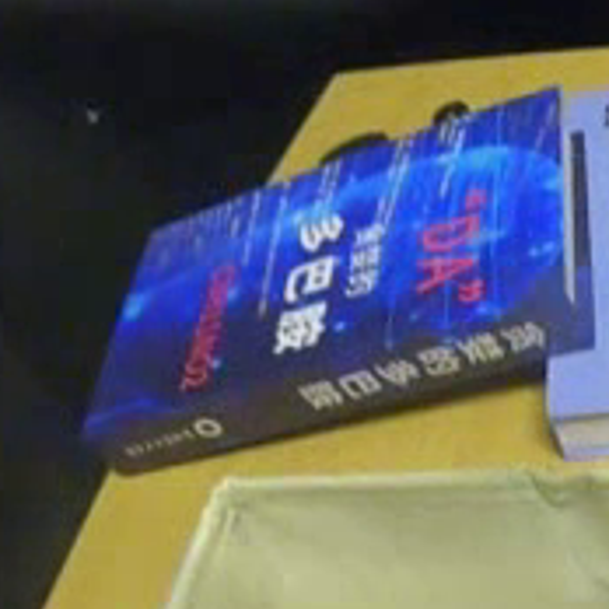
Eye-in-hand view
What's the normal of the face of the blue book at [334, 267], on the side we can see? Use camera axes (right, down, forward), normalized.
[-0.53, -0.63, -0.57]

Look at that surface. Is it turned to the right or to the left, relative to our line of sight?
left

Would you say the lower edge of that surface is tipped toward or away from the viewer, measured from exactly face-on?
toward

